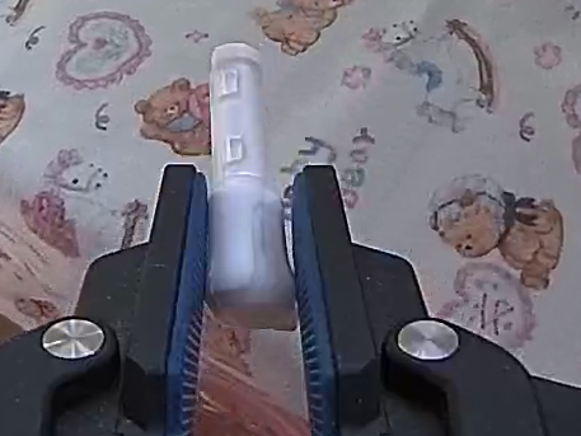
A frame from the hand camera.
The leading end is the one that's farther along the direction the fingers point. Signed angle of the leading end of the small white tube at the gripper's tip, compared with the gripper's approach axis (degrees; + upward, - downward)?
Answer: 20
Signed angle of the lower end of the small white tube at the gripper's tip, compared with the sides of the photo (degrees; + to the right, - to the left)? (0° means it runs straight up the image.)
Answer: 4
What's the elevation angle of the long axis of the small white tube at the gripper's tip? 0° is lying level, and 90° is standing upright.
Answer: 7 degrees
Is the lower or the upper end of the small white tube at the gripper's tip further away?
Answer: the upper end
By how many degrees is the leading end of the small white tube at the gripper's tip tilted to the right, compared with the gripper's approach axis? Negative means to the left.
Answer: -4
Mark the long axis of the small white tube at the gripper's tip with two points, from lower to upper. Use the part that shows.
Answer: (253, 333) and (231, 43)
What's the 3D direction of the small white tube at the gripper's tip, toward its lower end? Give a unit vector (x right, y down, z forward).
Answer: x=0.10, y=0.78, z=-0.62
